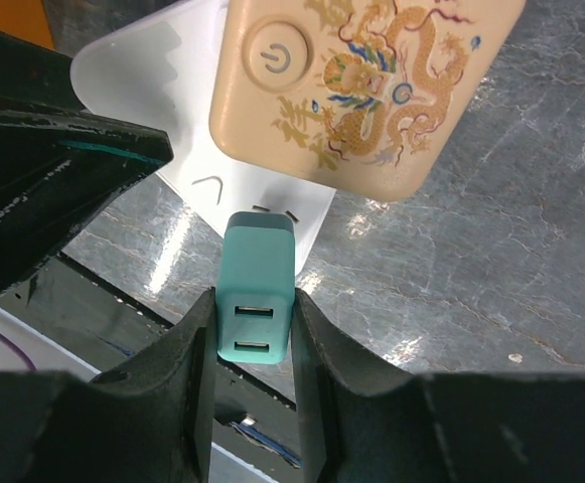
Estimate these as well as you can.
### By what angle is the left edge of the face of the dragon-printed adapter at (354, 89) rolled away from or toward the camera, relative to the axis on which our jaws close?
9° away

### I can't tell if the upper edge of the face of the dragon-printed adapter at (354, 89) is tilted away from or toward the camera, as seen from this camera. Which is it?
Toward

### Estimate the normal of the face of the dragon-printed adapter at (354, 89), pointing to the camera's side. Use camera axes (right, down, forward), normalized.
x=-0.08, y=0.60, z=-0.80

